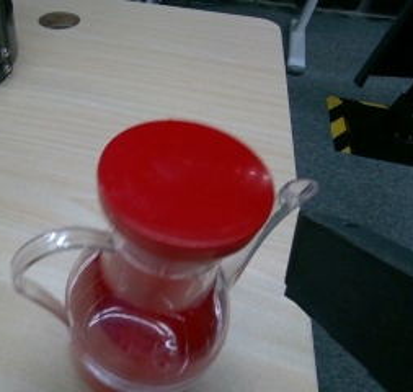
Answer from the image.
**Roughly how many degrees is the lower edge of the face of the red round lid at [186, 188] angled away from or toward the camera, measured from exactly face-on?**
41 degrees toward

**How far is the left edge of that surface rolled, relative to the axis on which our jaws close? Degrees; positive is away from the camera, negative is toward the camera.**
1

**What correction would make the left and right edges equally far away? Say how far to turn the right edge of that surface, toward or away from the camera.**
Turn it 15 degrees toward the camera

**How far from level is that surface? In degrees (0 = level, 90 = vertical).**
2 degrees

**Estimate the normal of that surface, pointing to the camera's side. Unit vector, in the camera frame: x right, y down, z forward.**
(0.24, -0.63, -0.74)

